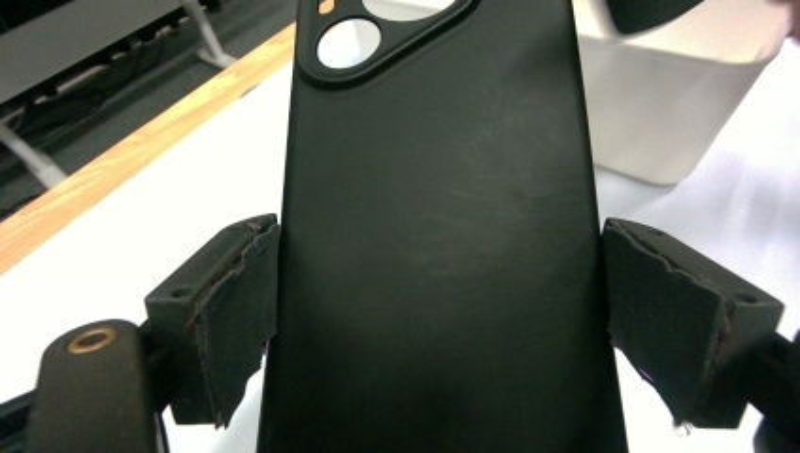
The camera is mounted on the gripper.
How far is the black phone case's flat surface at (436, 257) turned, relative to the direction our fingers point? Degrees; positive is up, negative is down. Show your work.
Normal (right, down, forward): x=-0.02, y=-0.31, z=-0.95
Fingers: x=0.00, y=-0.30, z=0.95
Result: 36

